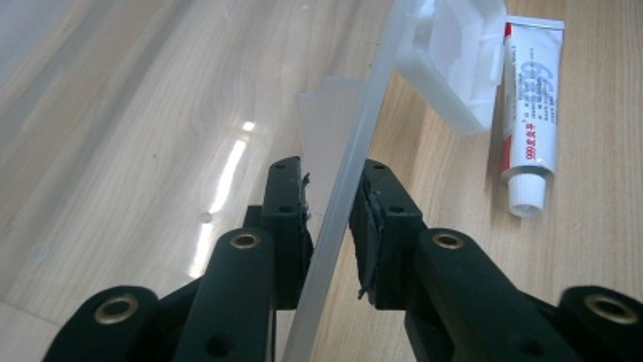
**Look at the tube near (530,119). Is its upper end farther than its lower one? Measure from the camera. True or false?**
true

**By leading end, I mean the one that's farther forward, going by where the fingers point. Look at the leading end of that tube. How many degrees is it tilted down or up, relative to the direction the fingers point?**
up by 46°

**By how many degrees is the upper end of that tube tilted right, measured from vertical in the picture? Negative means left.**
4

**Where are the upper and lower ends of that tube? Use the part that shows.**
(537,10) and (524,216)

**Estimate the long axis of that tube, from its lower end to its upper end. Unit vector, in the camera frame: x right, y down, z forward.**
[0.30, -0.83, 0.47]

